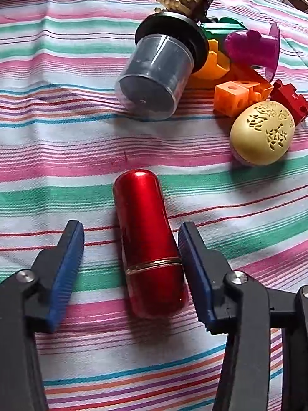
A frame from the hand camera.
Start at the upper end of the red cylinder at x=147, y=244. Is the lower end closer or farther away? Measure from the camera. Closer.
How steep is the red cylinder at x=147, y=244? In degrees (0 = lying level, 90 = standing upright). 4°.
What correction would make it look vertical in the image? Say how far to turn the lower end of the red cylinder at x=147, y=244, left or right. Turn it left by 11°.
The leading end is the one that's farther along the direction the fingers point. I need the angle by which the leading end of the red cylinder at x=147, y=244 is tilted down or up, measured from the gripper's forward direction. Up by 41°.
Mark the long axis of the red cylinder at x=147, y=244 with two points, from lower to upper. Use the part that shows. x=161, y=317 and x=133, y=170
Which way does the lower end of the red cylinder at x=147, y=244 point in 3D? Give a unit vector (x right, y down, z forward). x=0.20, y=0.91, z=-0.38
